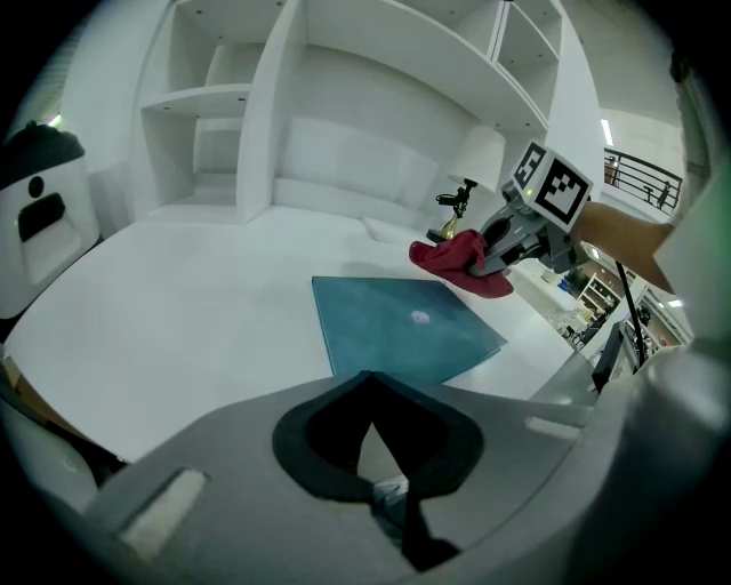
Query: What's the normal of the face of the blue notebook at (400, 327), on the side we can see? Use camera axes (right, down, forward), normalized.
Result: (0.26, -0.80, -0.55)
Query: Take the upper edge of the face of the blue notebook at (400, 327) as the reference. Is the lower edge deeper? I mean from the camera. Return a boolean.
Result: False
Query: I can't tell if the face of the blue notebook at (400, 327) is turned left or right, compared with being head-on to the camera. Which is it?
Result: Right
